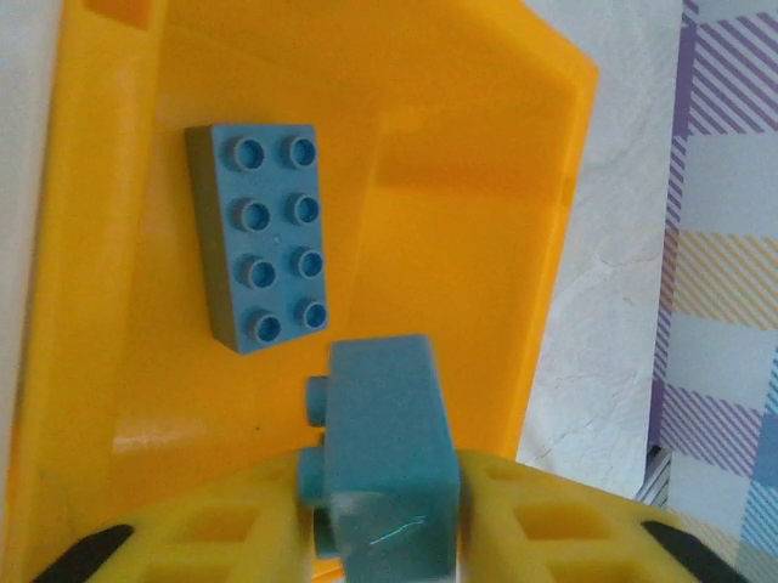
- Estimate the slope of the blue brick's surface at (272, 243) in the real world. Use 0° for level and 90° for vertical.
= 6°.
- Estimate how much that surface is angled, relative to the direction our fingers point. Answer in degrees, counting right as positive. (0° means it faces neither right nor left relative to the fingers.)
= 36
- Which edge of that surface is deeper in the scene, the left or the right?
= Right.
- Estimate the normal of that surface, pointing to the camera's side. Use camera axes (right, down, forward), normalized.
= [0.59, 0.21, -0.78]
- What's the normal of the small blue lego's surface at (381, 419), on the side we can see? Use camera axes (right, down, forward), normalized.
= [-0.02, -0.84, -0.54]
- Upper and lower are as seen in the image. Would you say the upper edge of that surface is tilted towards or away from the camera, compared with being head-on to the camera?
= Away.
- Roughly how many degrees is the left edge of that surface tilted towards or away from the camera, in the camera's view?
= 3° away.
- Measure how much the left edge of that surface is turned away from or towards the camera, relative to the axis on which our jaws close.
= 1° away.
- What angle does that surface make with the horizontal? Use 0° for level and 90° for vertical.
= 78°.
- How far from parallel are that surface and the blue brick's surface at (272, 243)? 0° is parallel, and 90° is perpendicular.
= 77°.
